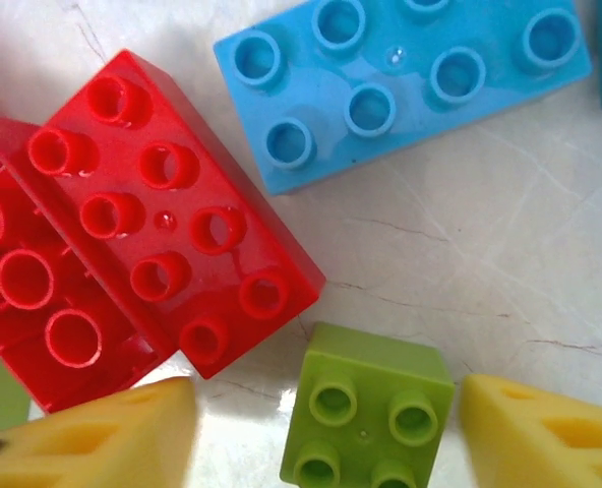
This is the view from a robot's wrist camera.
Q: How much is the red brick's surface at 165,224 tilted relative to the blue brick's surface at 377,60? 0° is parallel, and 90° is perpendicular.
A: 2 degrees
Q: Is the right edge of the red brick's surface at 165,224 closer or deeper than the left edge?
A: closer
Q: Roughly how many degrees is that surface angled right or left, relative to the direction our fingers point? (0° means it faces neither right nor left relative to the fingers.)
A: 4 degrees left
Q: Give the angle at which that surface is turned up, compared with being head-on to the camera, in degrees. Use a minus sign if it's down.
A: -5
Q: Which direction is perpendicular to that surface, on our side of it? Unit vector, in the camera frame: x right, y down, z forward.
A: x=-0.13, y=0.13, z=-0.98
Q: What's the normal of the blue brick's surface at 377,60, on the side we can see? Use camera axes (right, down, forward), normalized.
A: x=-0.14, y=0.17, z=-0.98
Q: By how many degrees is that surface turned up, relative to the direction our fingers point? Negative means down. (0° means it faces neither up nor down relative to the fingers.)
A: 16
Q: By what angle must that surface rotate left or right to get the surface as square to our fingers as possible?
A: turn it 5 degrees right
